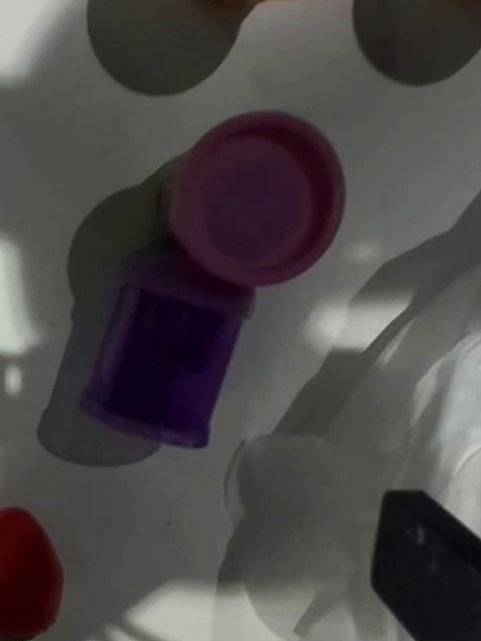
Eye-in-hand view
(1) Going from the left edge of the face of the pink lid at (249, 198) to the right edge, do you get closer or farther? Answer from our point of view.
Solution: farther
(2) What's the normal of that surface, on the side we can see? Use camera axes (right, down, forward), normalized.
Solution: (0.34, 0.14, -0.93)
